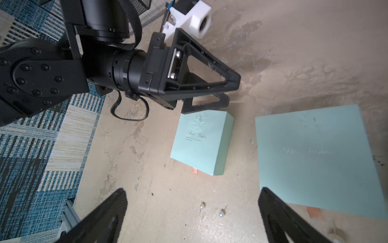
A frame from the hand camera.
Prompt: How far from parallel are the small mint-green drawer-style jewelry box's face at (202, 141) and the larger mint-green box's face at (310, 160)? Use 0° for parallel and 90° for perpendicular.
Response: 1°

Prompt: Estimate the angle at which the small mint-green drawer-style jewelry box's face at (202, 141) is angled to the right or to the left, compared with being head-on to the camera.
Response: Left by 32°

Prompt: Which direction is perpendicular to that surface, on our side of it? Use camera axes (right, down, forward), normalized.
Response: [-0.57, -0.26, -0.78]

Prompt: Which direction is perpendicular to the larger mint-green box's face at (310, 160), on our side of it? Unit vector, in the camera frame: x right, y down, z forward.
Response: [-0.57, -0.26, -0.78]

